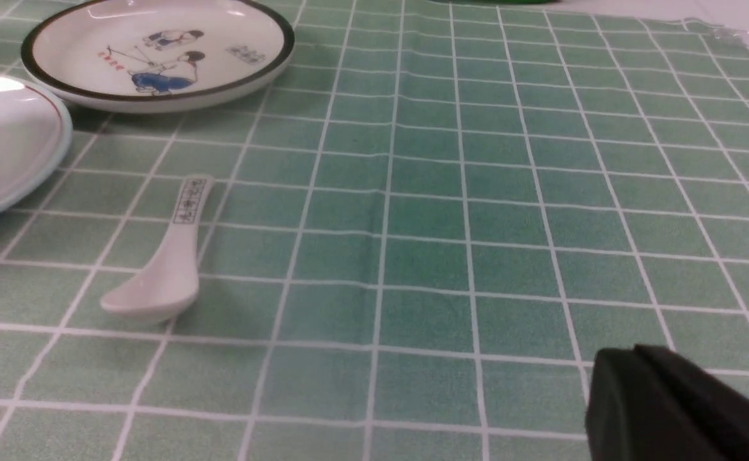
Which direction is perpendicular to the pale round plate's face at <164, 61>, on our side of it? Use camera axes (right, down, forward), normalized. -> [0.03, -0.73, -0.68]
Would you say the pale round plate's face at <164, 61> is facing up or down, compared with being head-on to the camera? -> Up
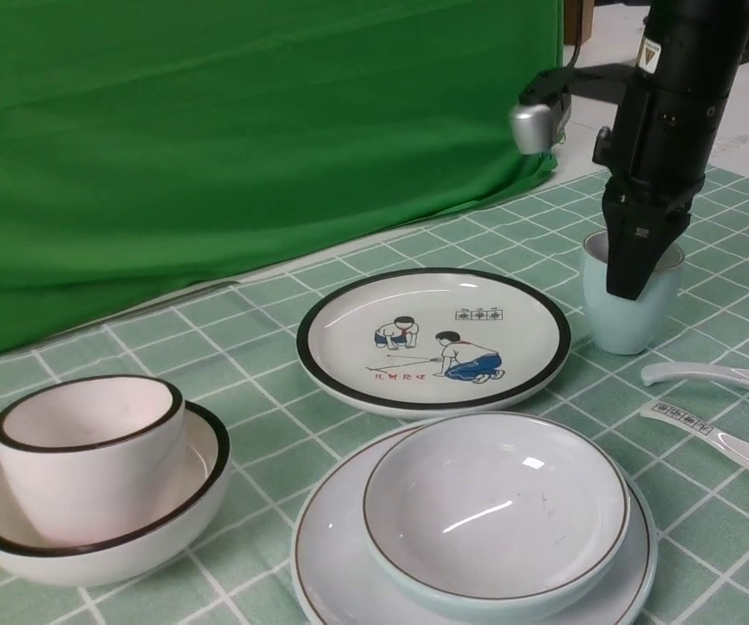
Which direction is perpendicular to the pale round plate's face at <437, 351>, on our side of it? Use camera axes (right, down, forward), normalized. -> [-0.05, -0.86, -0.52]
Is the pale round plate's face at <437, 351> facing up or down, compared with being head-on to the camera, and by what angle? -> 56° up
